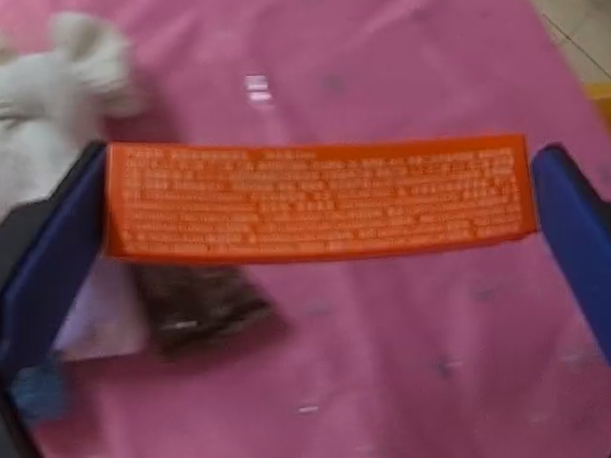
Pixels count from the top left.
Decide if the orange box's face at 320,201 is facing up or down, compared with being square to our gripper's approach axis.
Up.
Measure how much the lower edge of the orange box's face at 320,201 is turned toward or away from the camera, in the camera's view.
Toward by 7 deg.
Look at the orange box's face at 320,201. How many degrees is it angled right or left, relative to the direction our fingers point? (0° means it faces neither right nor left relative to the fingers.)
Right by 6 deg.
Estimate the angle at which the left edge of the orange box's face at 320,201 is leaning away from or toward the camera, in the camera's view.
Toward by 5 deg.
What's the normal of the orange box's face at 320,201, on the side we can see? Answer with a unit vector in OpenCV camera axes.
x=0.06, y=-0.06, z=-1.00
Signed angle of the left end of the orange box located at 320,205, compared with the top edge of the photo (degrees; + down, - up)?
3
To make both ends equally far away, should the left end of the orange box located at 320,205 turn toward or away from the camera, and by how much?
Turn it away from the camera by 6 deg.
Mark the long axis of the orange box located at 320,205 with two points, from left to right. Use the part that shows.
106,207 and 533,183
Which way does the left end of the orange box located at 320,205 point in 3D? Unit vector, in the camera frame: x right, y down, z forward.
x=-1.00, y=0.06, z=-0.06
